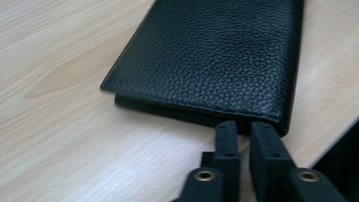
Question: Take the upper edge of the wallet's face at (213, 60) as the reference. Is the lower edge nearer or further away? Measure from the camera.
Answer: Nearer.

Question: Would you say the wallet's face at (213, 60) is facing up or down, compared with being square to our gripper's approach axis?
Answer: Up.

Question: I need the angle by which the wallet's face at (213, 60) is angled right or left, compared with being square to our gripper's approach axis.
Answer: Left by 5°.

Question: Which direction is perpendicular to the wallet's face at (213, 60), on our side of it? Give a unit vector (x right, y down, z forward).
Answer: (-0.20, -0.56, -0.80)

